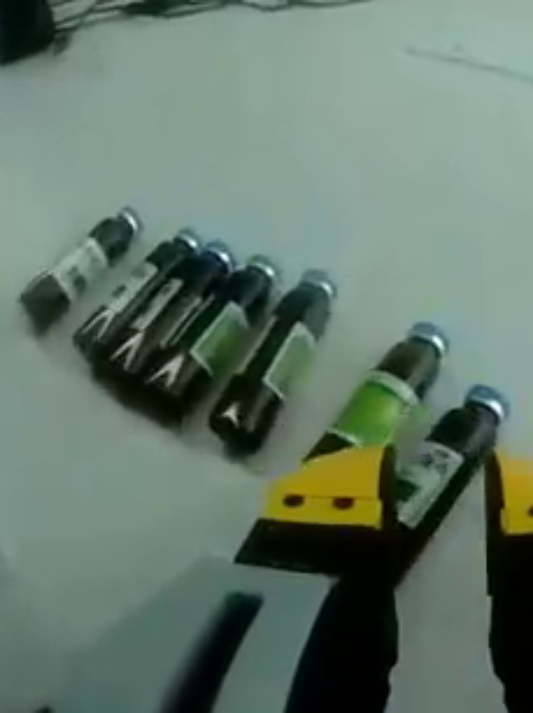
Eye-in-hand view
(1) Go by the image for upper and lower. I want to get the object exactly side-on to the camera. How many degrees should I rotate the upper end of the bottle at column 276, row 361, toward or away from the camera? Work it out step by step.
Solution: Ends: upper column 328, row 275; lower column 227, row 447
Axis, lower to upper (right, down, forward): [0.49, -0.77, 0.41]
Result: turn it toward the camera by 26 degrees
